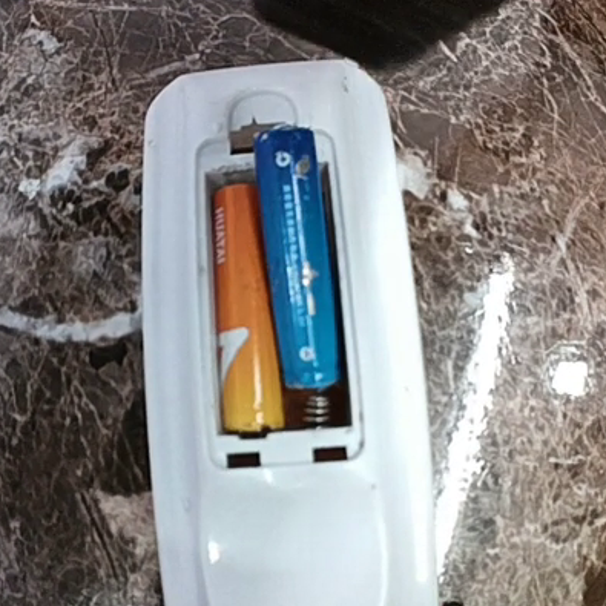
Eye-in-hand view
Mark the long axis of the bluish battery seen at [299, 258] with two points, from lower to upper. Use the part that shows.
[315, 391] and [282, 126]
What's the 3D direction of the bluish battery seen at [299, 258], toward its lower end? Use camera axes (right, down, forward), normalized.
[0.12, 0.99, -0.10]
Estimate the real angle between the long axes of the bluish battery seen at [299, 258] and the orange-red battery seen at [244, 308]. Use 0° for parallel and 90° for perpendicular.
7°
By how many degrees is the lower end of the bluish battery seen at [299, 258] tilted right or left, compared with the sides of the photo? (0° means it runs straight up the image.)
7° right
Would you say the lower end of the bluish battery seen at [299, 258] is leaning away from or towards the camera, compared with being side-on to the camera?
towards the camera
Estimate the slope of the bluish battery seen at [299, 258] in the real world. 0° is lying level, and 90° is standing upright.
8°
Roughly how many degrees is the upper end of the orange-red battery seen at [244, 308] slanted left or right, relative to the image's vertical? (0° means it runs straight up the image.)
5° left
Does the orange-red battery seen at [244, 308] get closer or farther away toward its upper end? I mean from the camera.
farther away
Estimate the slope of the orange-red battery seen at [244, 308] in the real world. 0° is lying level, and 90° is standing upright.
1°
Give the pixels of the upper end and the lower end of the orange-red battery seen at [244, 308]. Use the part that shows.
[235, 183] and [255, 432]
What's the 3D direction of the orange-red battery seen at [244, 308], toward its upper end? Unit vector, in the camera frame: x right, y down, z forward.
[-0.10, -0.97, 0.22]
